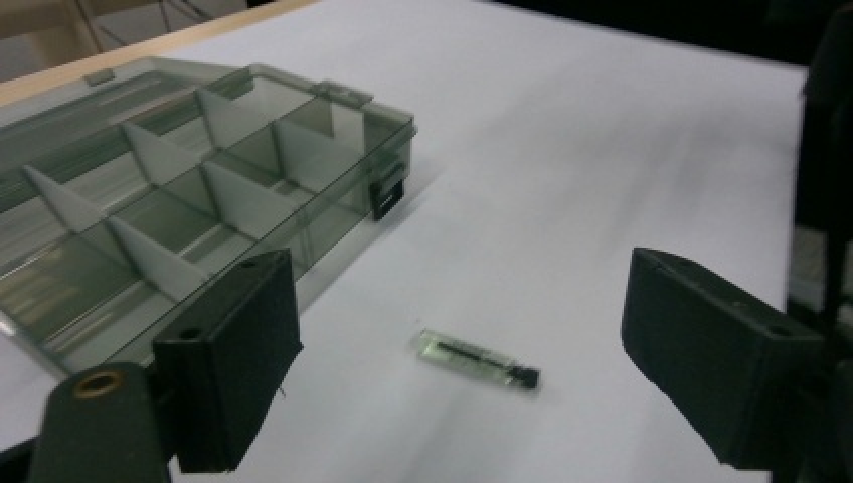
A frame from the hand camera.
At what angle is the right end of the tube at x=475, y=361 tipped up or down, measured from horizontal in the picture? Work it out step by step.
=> Ends: right x=539, y=382; left x=414, y=340
Result: 19 deg down
